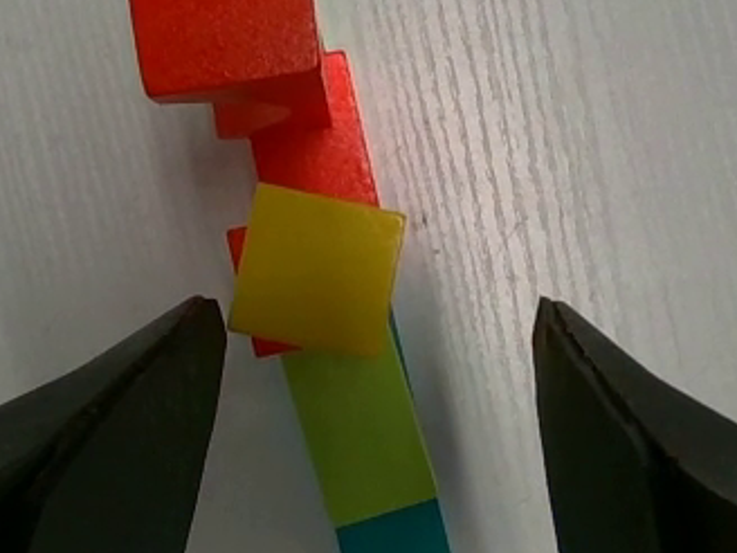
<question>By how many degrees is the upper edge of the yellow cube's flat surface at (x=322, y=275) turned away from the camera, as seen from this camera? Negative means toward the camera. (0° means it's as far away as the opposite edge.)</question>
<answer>0</answer>
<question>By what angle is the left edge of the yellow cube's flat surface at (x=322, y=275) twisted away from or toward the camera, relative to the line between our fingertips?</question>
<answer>2 deg toward</answer>
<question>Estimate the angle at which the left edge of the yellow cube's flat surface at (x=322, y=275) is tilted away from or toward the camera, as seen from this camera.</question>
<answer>4 deg away</answer>
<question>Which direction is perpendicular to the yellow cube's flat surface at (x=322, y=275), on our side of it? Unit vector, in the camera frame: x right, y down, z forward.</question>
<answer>x=-0.01, y=0.01, z=-1.00</answer>
